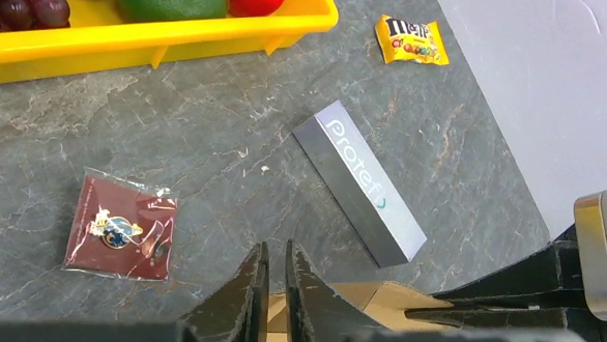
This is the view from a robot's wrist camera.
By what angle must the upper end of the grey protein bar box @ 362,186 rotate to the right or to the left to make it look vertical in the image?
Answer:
turn it 32° to the right
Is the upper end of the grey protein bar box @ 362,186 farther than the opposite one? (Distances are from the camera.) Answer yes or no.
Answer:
no
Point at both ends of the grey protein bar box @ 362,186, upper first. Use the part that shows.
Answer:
316,114 and 409,261
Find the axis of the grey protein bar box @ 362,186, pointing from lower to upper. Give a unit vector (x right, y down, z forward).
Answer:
[-0.54, -0.84, -0.08]
